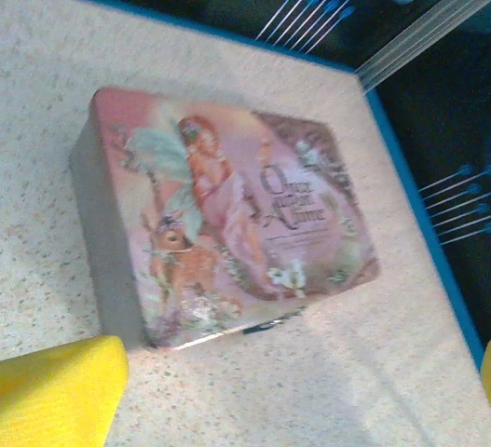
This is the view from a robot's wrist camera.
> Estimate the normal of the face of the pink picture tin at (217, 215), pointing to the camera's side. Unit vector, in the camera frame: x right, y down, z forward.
(0.55, -0.34, -0.76)
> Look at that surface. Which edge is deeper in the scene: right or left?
Right
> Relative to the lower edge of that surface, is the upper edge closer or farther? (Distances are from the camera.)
Farther
